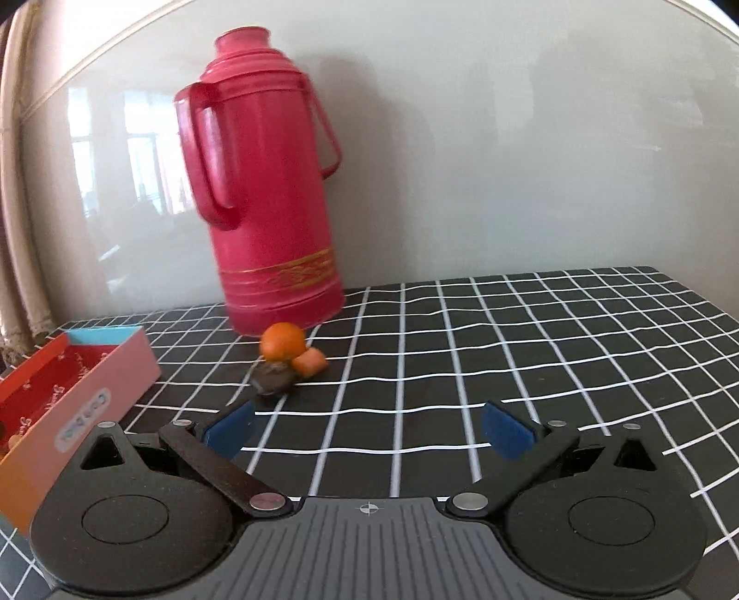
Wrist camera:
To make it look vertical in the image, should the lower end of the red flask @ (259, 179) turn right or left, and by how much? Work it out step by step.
Ends: lower (293, 331); upper (238, 28)
Result: Turn it left by 10°

